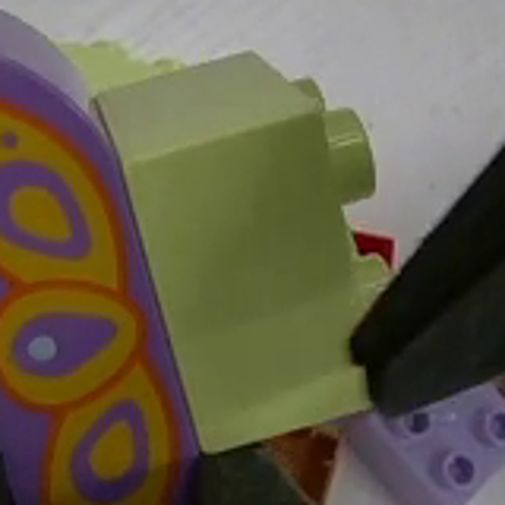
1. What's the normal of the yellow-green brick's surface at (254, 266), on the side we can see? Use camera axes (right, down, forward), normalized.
(0.22, 0.27, -0.94)
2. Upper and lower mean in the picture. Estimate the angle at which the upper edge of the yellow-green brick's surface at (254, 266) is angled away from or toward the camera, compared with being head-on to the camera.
Toward by 17 deg.
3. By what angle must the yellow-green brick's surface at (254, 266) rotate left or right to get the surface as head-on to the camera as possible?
Turn it left by 13 deg.
